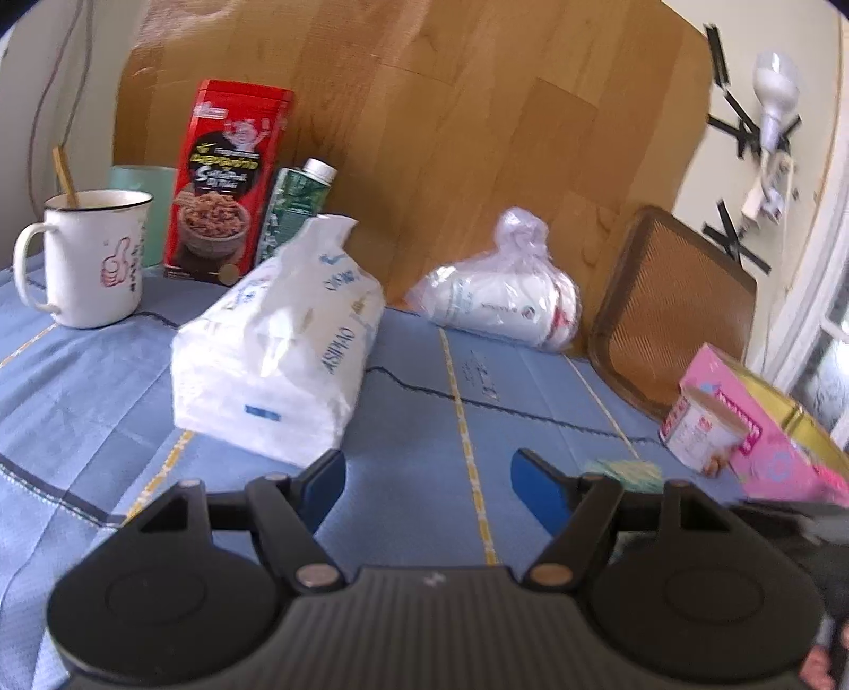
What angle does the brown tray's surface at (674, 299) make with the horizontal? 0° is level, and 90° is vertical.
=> 78 deg
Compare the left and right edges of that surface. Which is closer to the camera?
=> left
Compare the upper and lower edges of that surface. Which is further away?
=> lower
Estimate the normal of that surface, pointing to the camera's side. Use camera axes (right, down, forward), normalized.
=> x=0.14, y=0.25, z=-0.96
